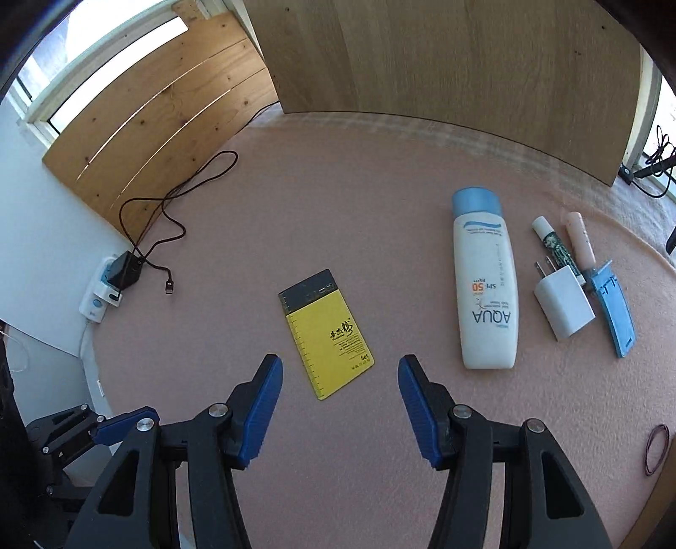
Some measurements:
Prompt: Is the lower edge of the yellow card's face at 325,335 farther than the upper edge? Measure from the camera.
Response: No.

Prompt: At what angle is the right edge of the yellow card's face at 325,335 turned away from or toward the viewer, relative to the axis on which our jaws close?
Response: Toward by 17 deg.

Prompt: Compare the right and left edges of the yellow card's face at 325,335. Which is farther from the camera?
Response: Left.

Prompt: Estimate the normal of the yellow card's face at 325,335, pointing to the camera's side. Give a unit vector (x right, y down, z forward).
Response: x=-0.29, y=-0.46, z=-0.84

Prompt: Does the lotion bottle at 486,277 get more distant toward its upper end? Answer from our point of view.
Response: Yes.

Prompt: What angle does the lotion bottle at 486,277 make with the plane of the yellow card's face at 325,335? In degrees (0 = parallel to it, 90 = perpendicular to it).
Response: 4 deg.

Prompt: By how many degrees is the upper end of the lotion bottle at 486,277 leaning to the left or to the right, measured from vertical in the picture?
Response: Left by 4 deg.

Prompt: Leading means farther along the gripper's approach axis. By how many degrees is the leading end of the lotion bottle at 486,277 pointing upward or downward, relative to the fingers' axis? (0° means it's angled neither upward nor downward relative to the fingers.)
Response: Up by 57 deg.

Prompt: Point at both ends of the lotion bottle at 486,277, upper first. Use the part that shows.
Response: 474,186 and 486,370

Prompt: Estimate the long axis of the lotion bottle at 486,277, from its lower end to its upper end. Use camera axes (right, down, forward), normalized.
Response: x=0.14, y=-0.92, z=0.37

